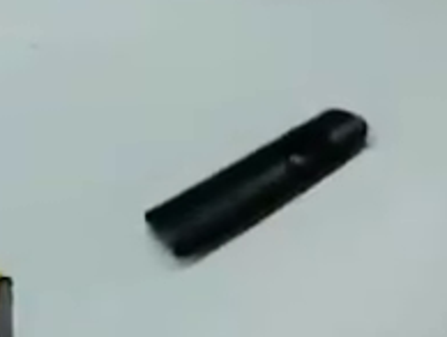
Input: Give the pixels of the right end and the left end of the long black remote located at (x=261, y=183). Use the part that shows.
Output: (x=362, y=118) and (x=159, y=243)
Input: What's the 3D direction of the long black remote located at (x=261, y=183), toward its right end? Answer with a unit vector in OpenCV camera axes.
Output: (0.80, -0.45, 0.40)
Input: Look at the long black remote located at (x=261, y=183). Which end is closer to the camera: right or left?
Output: The left end.
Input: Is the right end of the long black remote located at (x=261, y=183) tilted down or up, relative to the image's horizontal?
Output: Up.
